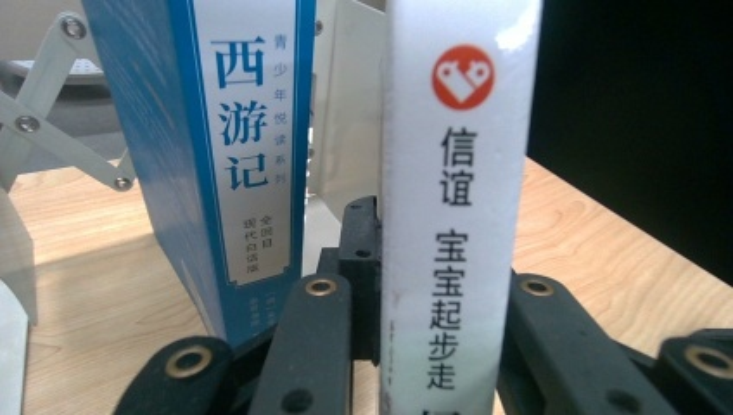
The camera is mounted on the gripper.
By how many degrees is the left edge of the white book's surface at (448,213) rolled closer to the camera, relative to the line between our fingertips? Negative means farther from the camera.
-3
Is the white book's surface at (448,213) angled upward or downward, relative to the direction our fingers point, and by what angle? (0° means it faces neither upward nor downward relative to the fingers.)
down by 1°
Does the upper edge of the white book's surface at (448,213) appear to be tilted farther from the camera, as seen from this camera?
no
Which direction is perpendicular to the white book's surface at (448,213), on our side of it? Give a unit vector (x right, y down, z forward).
[-0.05, 0.32, -0.95]
